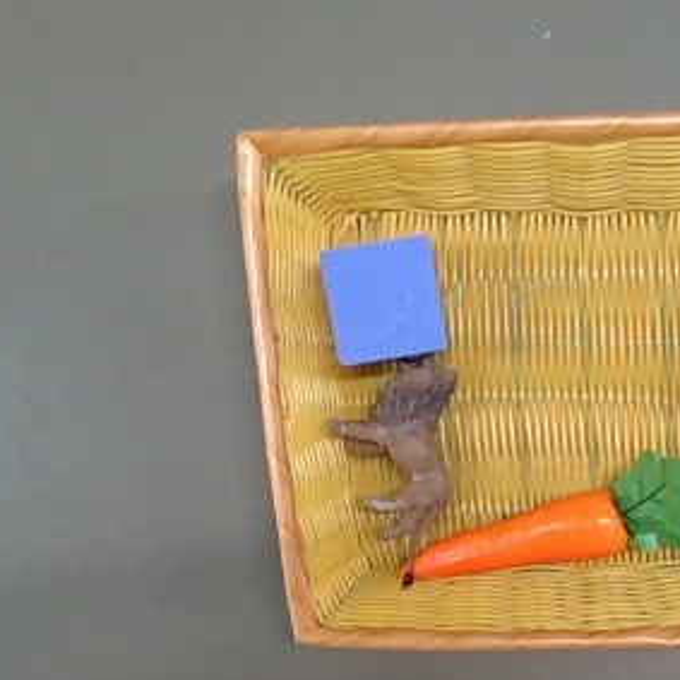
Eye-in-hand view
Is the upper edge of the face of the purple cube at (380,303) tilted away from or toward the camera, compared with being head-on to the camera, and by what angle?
5 deg away from the camera
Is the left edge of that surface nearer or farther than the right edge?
farther
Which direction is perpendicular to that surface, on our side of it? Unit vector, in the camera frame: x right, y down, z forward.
x=-0.20, y=-0.06, z=-0.98
